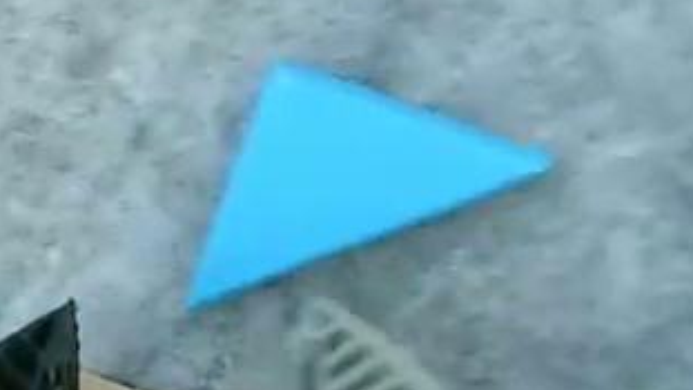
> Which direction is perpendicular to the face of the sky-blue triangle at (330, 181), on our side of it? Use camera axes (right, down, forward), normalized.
[-0.02, 0.27, -0.96]
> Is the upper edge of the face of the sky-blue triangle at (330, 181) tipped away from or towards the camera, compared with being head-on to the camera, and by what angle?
15 degrees towards
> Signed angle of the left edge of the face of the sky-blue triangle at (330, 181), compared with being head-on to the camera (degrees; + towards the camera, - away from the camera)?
-2
